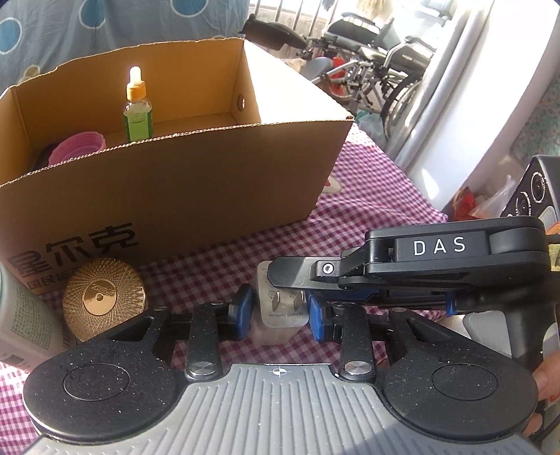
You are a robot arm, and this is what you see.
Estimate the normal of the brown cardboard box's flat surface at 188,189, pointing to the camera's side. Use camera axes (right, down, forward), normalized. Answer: [0.44, 0.78, -0.45]
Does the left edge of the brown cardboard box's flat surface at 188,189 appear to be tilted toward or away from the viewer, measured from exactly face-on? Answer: toward
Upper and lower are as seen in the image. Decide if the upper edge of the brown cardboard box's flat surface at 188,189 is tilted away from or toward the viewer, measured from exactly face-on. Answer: toward
